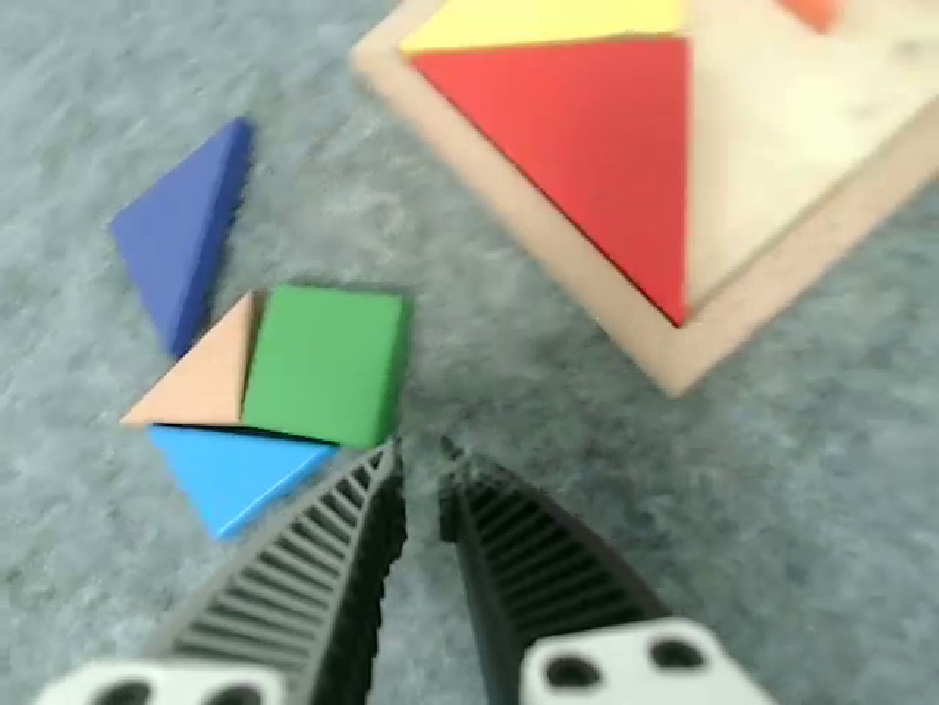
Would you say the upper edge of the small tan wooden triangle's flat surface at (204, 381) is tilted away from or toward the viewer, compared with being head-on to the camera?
away from the viewer
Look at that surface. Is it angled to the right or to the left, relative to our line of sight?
to the left
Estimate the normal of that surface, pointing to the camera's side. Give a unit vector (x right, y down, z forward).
x=-0.31, y=-0.27, z=-0.91
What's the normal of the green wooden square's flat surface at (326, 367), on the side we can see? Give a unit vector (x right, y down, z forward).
x=-0.23, y=-0.22, z=-0.95
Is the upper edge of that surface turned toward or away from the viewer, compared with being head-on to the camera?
away from the viewer
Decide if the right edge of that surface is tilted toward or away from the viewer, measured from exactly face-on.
toward the viewer
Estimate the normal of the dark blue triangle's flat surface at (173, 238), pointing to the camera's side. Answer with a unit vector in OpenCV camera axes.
x=-0.31, y=-0.11, z=-0.94
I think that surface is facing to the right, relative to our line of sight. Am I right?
no
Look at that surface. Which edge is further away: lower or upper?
the upper edge
